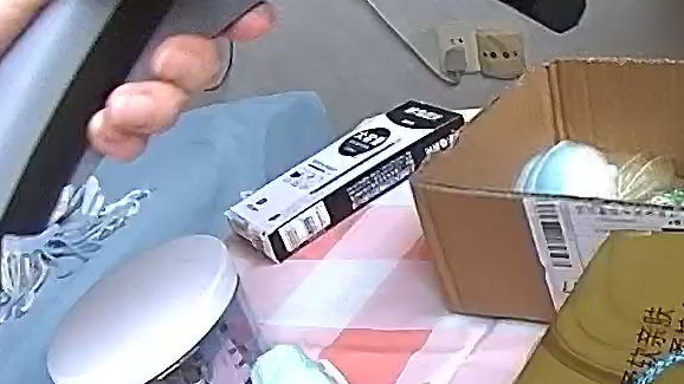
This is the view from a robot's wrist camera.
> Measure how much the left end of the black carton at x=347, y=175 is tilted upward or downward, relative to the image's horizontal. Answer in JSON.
{"direction": "down", "degrees": 33}
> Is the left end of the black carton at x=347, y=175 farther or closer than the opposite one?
Closer
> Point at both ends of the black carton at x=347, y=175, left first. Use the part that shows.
x=240, y=249 and x=459, y=106
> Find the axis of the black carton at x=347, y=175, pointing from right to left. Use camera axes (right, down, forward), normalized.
[-0.79, 0.48, -0.37]
